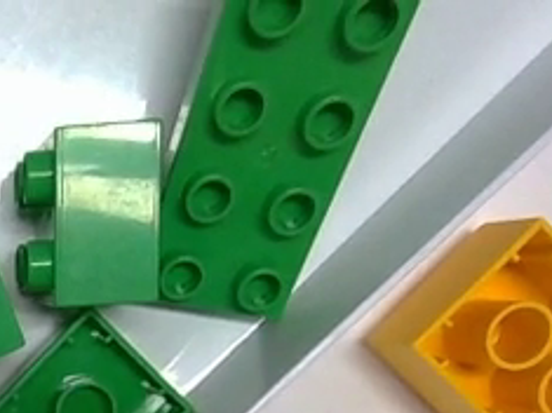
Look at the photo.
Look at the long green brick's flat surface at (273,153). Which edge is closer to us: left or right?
left

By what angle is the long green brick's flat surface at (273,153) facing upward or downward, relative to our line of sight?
down by 16°

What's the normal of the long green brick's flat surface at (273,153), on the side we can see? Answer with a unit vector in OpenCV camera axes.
[0.23, 0.32, -0.92]

